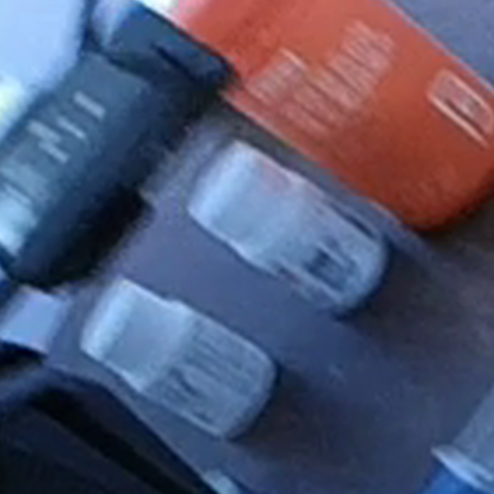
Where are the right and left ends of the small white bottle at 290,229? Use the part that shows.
373,287 and 205,172
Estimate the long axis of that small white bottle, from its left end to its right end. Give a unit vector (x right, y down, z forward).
(0.80, 0.54, 0.27)
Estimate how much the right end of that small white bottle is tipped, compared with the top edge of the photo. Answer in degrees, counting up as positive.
-34
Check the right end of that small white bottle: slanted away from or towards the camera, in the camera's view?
Away from the camera.
